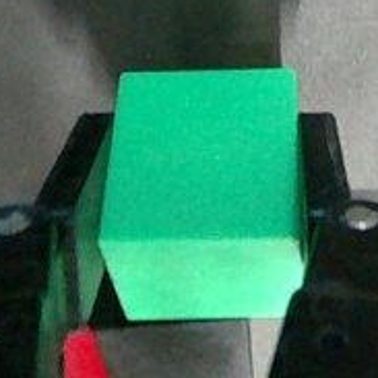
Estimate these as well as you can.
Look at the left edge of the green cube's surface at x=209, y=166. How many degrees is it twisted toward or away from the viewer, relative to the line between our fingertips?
Toward by 1 degree.
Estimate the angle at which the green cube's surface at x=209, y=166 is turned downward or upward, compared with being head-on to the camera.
Up by 33 degrees.
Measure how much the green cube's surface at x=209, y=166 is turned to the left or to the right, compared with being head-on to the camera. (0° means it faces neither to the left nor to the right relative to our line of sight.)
Left by 3 degrees.
